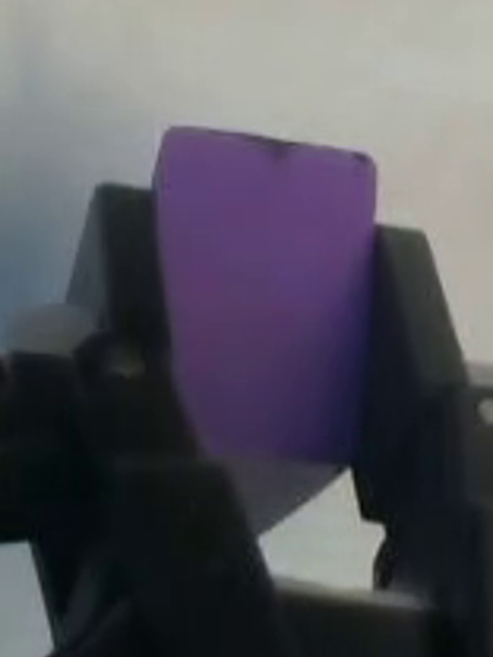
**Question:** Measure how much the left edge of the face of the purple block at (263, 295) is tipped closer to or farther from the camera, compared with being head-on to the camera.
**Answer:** 17 degrees closer to the camera

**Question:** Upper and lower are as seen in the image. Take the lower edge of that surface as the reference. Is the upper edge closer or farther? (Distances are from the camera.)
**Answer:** farther

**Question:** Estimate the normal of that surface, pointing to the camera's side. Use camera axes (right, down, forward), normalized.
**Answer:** (0.25, -0.41, -0.88)

